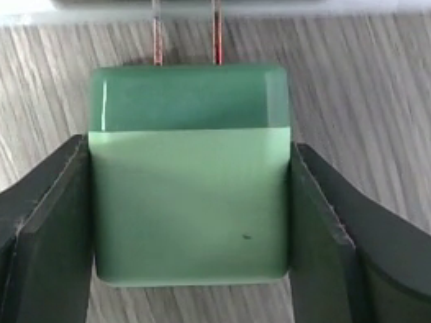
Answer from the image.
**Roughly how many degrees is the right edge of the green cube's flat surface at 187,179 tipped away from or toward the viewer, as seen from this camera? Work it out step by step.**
Normal (right, down, forward): (0.04, 0.16, -0.99)
Result: 0 degrees.

